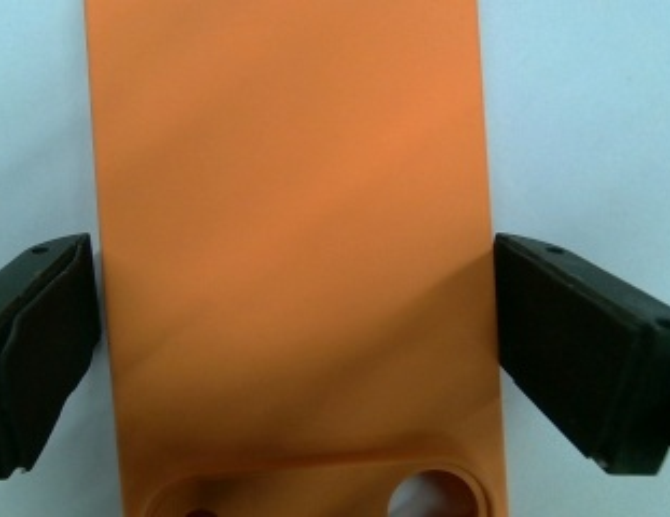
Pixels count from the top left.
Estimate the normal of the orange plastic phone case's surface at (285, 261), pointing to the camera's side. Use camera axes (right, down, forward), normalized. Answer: [0.18, 0.06, -0.98]
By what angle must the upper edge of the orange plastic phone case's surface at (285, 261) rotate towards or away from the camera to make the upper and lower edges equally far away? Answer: Turn it away from the camera by 4 deg
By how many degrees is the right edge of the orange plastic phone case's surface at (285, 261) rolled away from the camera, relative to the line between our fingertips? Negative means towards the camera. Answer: 1
